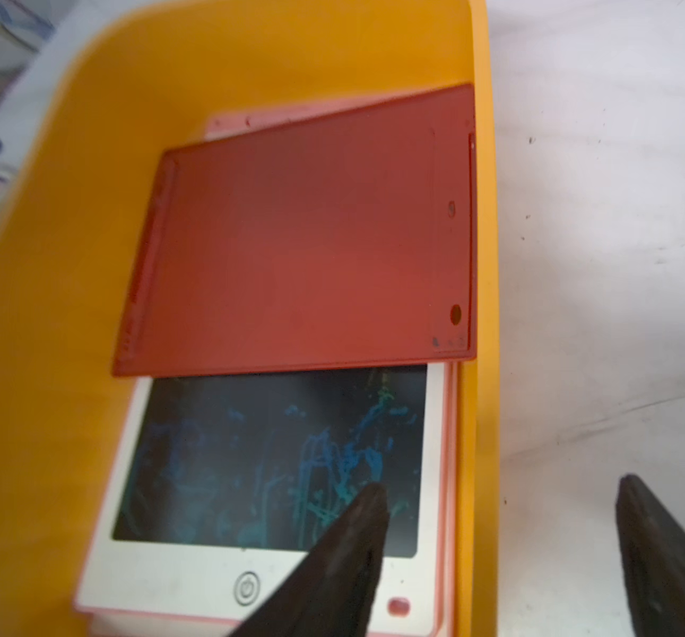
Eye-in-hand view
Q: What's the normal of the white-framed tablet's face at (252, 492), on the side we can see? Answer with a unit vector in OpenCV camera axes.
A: [-0.53, -0.24, -0.81]
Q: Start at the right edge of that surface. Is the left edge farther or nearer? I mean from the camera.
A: farther
